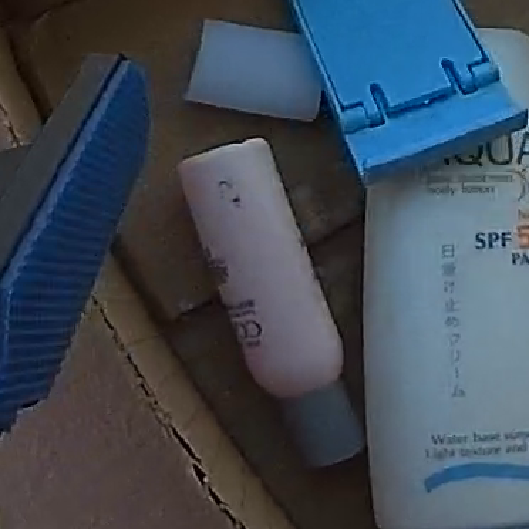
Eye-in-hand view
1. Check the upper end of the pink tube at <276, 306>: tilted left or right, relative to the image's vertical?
Left.
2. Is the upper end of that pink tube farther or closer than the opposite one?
Closer.
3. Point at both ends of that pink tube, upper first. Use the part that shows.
<223, 145> and <336, 464>
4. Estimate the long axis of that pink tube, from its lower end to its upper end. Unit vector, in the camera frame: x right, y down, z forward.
x=-0.30, y=-0.94, z=-0.15
